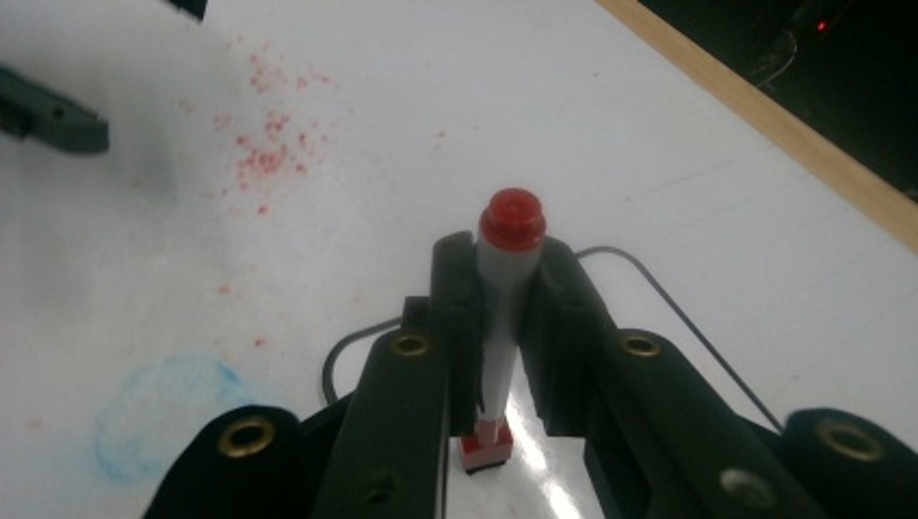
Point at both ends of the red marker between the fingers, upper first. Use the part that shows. (514,188) and (488,473)
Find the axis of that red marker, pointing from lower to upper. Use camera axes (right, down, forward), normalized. x=0.01, y=-0.80, z=-0.60
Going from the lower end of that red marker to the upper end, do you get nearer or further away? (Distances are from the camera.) Nearer
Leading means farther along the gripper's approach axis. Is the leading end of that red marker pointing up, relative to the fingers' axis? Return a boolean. False
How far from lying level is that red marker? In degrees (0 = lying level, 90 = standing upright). 71°
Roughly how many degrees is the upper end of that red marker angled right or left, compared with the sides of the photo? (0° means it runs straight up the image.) 5° right
